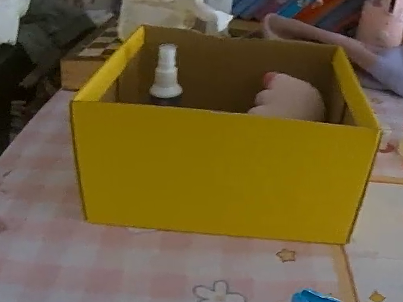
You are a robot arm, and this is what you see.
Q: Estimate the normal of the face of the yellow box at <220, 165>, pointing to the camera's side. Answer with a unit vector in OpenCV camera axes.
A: [-0.11, 0.52, -0.85]
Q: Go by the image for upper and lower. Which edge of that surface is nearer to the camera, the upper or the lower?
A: upper
